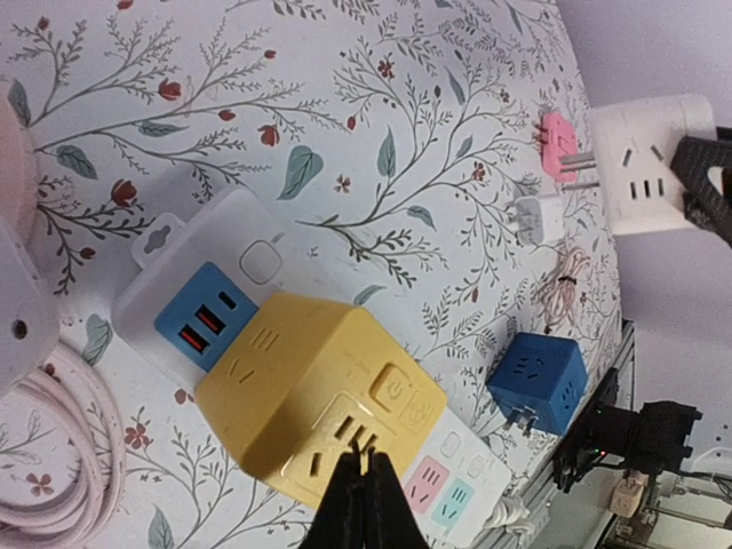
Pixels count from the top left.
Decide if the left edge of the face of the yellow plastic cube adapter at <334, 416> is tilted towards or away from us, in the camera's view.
Towards us

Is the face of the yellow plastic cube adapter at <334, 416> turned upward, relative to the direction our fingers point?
Yes

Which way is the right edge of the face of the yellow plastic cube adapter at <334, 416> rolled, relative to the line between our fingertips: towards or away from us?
Away from us

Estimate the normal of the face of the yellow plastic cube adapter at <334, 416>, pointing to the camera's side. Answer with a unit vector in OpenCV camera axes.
x=0.58, y=0.03, z=-0.82

